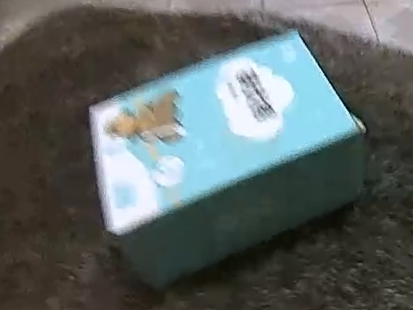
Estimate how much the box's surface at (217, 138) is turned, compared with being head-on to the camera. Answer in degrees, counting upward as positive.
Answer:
42
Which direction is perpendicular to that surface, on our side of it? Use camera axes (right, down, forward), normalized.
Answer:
(-0.27, -0.62, -0.74)
